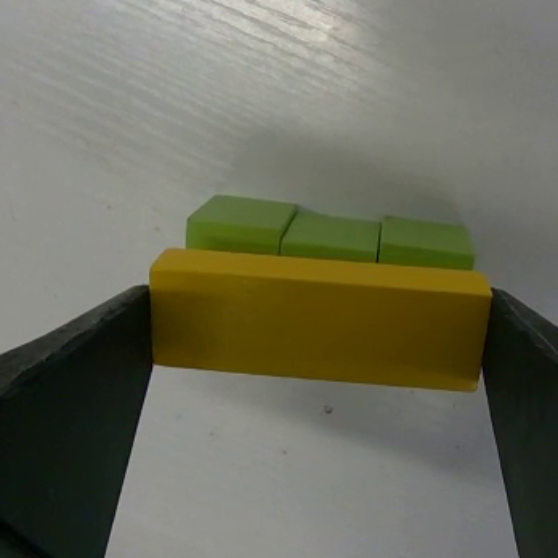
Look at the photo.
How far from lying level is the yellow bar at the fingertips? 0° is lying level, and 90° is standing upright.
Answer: 0 degrees
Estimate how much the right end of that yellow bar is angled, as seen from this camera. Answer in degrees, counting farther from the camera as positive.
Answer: -6
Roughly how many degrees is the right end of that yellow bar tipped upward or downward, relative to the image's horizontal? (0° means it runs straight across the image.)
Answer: down by 6 degrees
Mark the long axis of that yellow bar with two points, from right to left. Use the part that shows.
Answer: (x=488, y=339) and (x=146, y=304)
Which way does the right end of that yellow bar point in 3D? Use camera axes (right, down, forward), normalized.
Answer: x=0.98, y=0.10, z=-0.16
